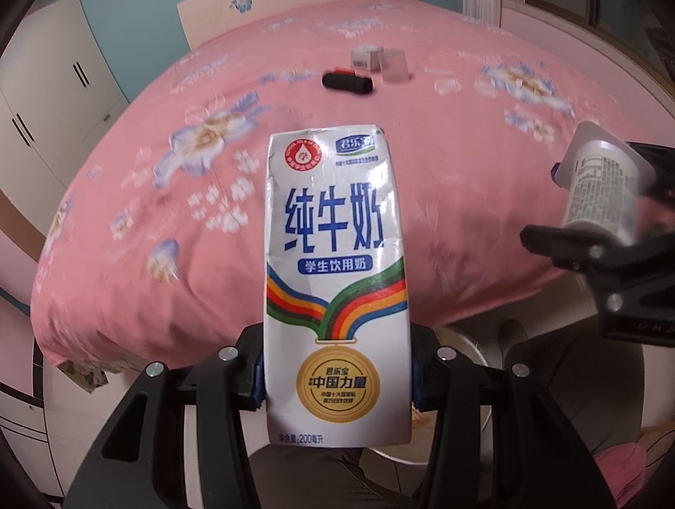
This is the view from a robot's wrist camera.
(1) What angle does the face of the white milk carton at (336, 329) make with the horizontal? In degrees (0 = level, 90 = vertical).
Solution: 16 degrees
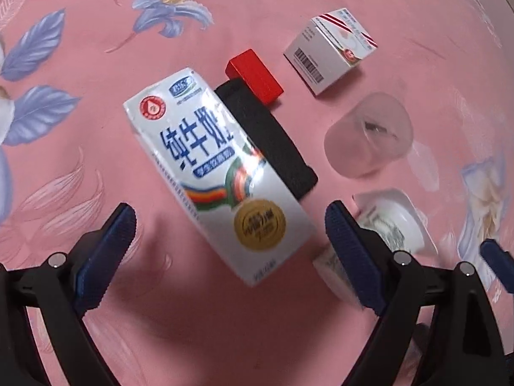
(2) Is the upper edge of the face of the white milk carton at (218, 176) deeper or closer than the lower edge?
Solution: deeper
